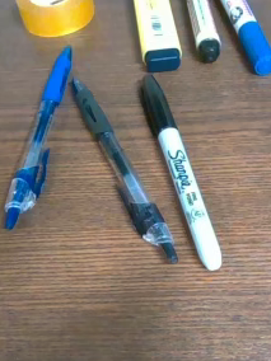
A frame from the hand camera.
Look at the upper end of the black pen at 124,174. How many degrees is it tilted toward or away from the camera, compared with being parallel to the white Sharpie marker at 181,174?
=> 0°
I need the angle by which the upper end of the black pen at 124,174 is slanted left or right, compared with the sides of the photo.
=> 27° left
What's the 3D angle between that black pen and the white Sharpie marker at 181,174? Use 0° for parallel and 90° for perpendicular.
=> 10°
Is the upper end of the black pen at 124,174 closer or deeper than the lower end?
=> deeper
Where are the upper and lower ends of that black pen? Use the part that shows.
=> 74,78 and 171,265
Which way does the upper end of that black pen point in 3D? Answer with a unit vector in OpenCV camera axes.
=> (-0.39, -0.73, 0.57)
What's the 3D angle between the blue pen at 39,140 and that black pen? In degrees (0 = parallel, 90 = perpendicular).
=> 29°
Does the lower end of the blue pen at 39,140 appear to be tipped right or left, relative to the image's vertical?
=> left
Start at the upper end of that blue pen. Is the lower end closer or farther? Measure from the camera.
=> closer
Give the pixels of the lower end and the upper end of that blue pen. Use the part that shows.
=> 13,230 and 66,45
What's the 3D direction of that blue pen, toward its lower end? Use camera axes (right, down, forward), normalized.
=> (-0.10, 0.82, -0.57)
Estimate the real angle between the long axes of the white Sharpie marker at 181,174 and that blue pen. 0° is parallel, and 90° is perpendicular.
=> 19°
